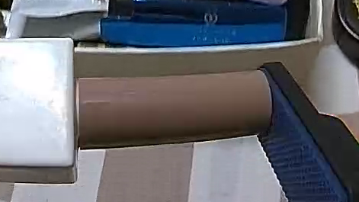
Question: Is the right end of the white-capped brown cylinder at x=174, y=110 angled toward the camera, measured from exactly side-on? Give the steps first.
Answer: Ends: right x=271, y=101; left x=77, y=114
Axis, left to right (right, down, forward): x=0.97, y=-0.05, z=0.25
Result: Nope

